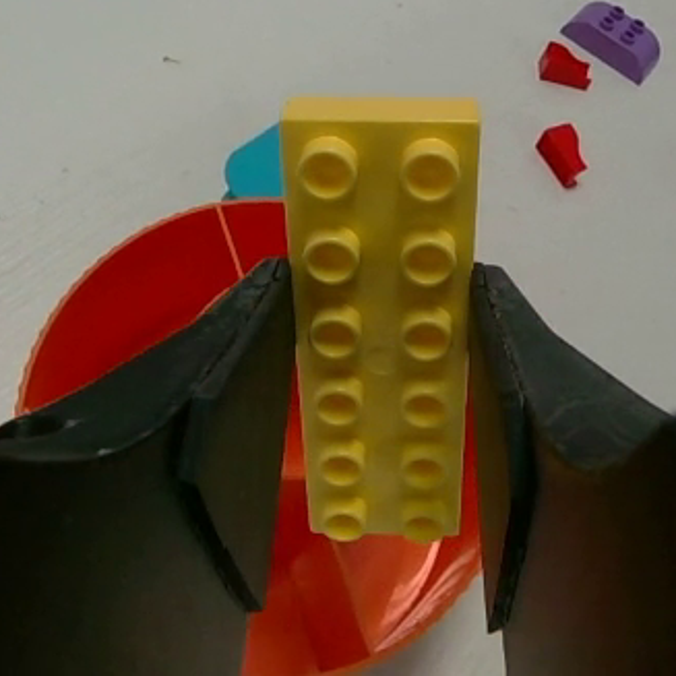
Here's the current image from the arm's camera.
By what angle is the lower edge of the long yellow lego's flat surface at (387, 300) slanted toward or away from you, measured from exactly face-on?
32 deg away
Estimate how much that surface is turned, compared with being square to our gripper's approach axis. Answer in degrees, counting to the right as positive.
2
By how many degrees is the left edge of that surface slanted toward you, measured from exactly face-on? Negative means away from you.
-1
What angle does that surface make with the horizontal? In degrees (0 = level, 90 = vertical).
62 deg
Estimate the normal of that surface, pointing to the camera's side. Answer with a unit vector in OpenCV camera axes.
(-0.06, 0.57, -0.82)
